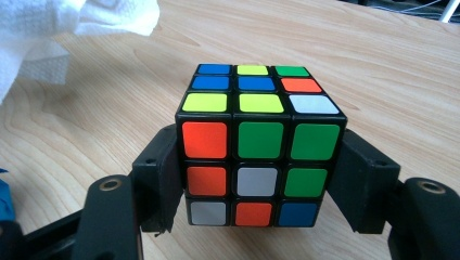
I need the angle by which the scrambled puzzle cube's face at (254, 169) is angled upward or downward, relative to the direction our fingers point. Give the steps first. Normal (right, down, forward): (-0.03, 0.48, -0.88)
Fingers: (-0.01, -0.29, 0.96)
Result: Downward by 12 degrees
